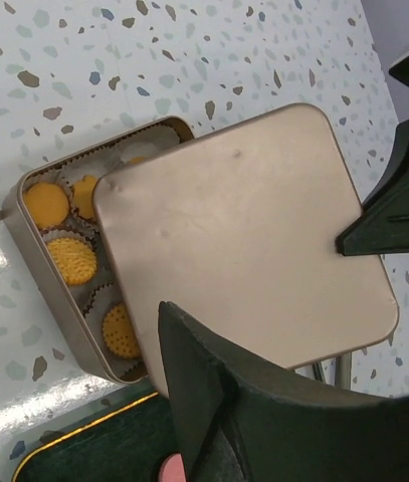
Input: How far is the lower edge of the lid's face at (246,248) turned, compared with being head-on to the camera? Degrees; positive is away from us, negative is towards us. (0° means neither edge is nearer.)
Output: -3
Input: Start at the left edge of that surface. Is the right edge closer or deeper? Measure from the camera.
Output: deeper
